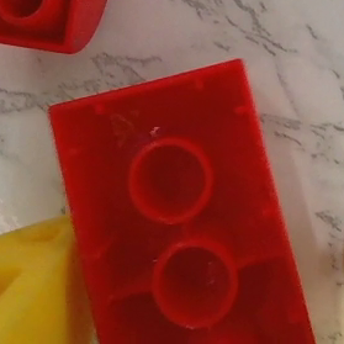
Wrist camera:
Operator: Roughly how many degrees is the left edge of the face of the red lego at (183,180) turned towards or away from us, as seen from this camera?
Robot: 6° away from us.
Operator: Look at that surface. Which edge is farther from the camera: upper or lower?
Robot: The lower edge.
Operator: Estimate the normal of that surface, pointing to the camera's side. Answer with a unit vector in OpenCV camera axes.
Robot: (-0.12, 0.17, -0.98)
